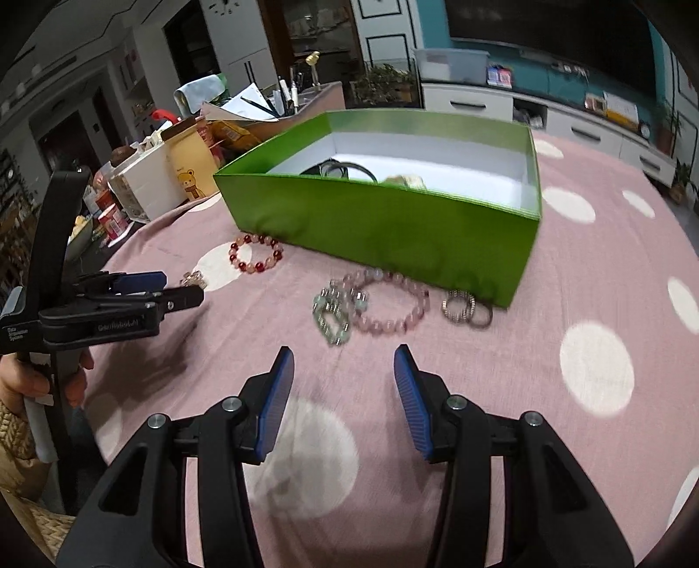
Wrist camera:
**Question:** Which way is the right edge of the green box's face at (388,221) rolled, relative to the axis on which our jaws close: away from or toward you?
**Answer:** toward

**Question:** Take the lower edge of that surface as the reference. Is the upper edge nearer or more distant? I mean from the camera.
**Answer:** nearer

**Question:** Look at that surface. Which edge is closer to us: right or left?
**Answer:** right

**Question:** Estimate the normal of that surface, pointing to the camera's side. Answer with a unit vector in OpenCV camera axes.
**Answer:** x=-0.51, y=0.70, z=-0.50

